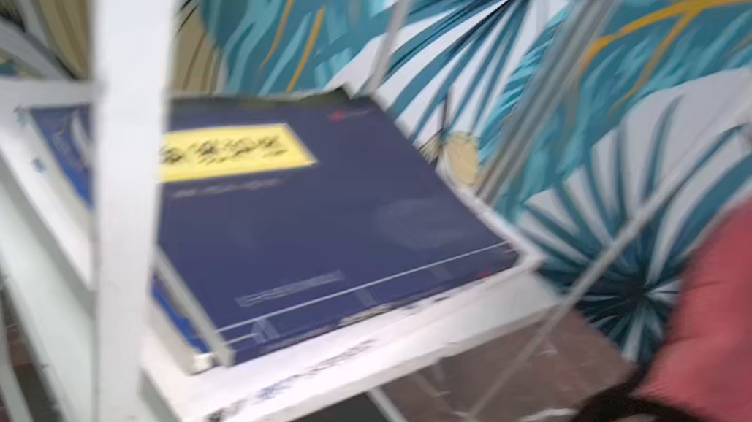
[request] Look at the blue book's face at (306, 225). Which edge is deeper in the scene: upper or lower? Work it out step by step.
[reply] Normal (right, down, forward): (0.40, -0.79, -0.47)
Result: upper
